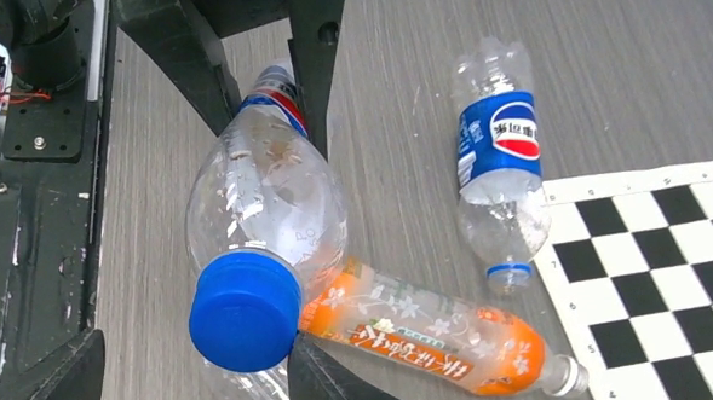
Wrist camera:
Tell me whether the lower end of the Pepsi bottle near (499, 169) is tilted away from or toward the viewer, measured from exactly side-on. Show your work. Ends: lower (507, 293); upper (490, 36)
Axis, upper to lower (right, down, forward): x=0.00, y=0.90, z=-0.43
Result: Toward the viewer.
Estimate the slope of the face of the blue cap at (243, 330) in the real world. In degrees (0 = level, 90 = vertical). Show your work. Normal (right, down, forward): x=0.12, y=0.32, z=-0.94
Up: x=0.27, y=-0.50, z=-0.82
Result: 50°.
